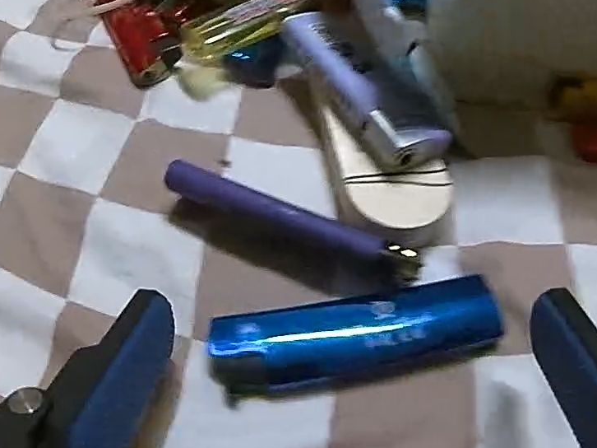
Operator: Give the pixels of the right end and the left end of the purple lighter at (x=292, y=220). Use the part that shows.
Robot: (x=420, y=266) and (x=166, y=170)
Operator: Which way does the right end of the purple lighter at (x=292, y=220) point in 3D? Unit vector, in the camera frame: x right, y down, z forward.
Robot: x=0.93, y=0.35, z=-0.14
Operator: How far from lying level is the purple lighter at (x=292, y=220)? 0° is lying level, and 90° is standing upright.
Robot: 4°
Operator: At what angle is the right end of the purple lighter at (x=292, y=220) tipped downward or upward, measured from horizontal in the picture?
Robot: down by 21°
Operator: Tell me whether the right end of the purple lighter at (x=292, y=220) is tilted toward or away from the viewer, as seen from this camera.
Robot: toward
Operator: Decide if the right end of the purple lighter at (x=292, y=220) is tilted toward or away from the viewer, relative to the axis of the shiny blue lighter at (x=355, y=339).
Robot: toward
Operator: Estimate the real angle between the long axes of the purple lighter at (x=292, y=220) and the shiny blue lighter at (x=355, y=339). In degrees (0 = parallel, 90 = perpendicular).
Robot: 34°
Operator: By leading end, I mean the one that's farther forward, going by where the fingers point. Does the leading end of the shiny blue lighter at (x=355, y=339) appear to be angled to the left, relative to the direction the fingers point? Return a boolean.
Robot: false
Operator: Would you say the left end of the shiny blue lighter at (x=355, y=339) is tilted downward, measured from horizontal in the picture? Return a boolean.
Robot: true
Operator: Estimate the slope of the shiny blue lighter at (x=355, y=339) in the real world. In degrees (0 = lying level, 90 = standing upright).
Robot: 2°
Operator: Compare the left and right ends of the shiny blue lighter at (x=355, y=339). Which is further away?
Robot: right
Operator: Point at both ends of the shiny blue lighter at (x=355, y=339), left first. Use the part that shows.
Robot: (x=210, y=366) and (x=497, y=302)
